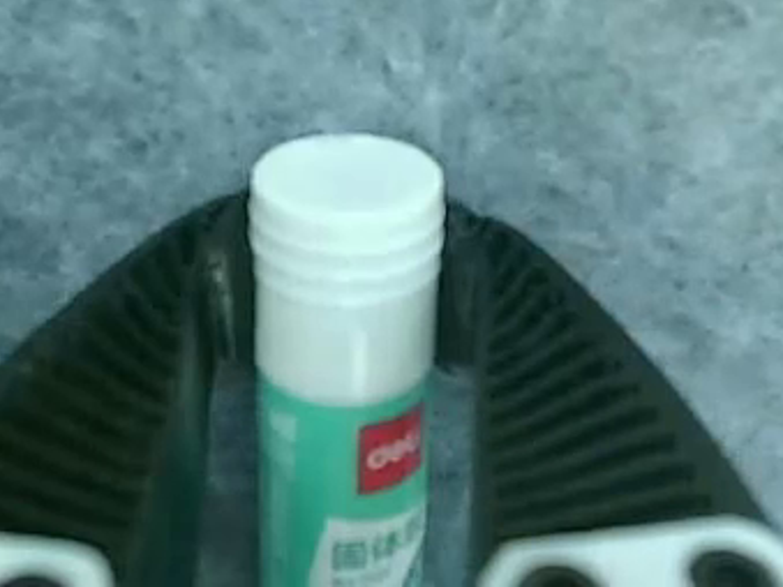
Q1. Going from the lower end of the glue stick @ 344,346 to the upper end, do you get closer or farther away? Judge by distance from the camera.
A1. Closer

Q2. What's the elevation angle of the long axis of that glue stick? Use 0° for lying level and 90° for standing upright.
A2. 4°

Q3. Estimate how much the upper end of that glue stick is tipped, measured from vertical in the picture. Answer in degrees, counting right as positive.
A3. -1

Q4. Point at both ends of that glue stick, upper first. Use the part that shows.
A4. 341,135 and 348,586

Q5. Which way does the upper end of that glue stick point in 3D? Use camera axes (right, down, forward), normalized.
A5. (0.00, -0.88, -0.48)

